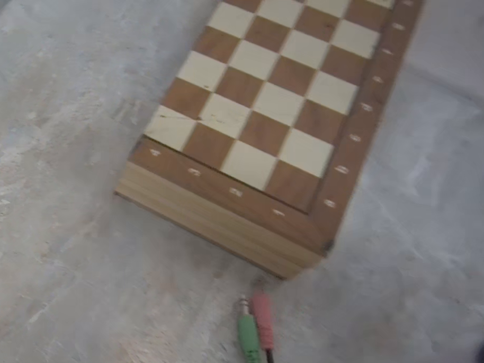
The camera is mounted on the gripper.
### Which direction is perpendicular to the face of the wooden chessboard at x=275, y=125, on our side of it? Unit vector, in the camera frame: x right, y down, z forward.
[0.48, -0.58, -0.66]

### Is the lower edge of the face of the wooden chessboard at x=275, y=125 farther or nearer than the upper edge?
nearer

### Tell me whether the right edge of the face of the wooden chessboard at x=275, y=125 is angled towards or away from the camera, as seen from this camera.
away

